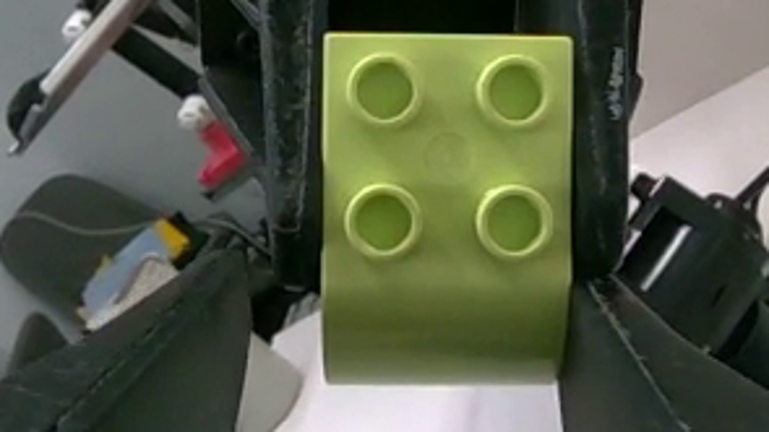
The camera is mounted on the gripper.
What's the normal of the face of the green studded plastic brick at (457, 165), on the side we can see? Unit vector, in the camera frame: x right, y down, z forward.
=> x=0.05, y=0.02, z=-1.00
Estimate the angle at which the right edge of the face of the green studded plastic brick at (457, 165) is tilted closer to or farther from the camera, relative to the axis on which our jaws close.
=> 6 deg farther
